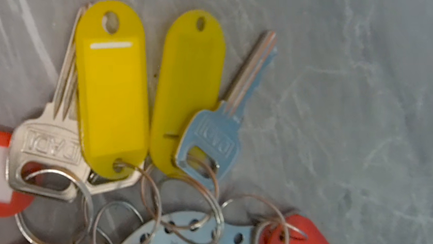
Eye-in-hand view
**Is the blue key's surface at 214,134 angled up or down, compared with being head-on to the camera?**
down

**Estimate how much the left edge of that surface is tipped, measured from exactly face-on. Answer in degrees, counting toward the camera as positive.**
43

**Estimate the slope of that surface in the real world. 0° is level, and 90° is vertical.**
10°

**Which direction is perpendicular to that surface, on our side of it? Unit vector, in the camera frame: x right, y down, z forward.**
[0.68, 0.10, -0.72]

